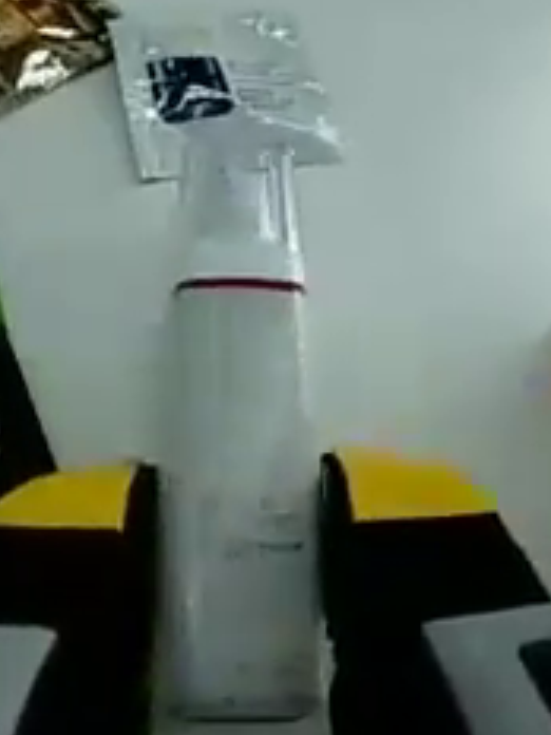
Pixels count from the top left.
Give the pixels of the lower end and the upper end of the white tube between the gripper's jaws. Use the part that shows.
(243, 718) and (241, 131)

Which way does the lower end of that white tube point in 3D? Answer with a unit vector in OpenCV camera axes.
(0.03, 0.91, -0.41)

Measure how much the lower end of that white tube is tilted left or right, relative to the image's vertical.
0°.

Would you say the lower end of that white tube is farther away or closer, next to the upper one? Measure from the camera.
Closer.

